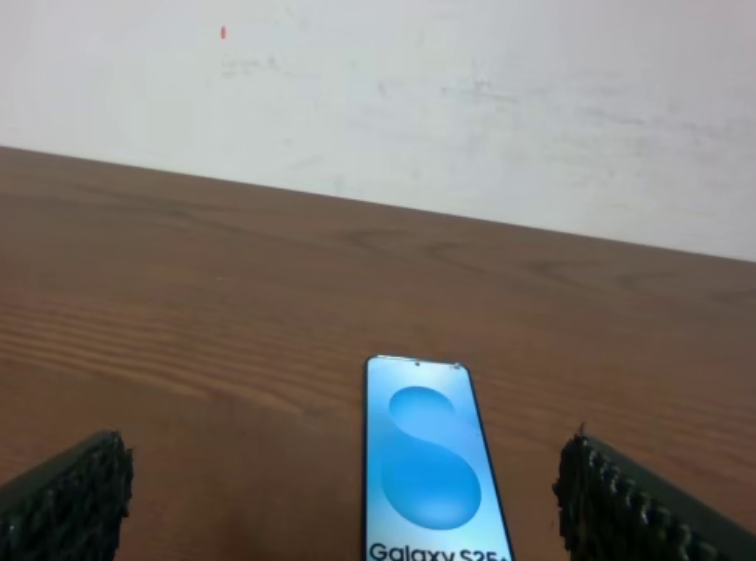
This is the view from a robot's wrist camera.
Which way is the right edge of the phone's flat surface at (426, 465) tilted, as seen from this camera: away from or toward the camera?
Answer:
away
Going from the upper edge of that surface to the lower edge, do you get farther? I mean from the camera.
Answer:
nope
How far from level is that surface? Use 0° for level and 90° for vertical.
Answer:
1°
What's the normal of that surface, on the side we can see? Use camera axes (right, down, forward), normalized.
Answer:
[0.14, -0.85, -0.51]
